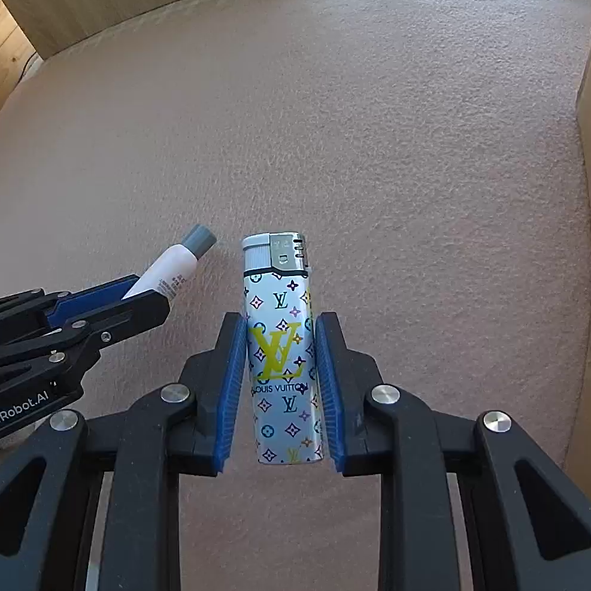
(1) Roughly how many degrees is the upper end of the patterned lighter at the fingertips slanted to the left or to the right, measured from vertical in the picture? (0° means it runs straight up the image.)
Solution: 4° to the left
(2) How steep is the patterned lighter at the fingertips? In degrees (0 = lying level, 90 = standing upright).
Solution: 6°
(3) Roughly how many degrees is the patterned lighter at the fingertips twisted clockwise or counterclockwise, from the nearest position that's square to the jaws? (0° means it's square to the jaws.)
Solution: 5° counterclockwise
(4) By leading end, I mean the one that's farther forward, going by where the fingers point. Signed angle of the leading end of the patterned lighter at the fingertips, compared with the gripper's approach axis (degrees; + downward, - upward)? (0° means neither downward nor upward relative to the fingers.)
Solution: -54
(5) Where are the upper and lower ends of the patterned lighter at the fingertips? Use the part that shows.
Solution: (274, 232) and (290, 465)
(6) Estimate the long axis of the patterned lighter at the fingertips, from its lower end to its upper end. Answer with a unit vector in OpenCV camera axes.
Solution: [-0.08, -0.98, 0.18]
